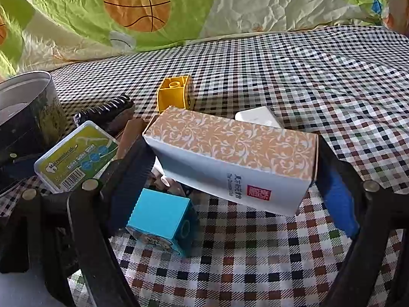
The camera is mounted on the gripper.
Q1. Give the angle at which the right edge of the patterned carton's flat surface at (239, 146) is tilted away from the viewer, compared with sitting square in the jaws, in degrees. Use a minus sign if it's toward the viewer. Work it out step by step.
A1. Normal (right, down, forward): x=-0.12, y=-0.60, z=-0.79
Line between the fingertips: x=0.99, y=0.02, z=-0.10
Result: -3

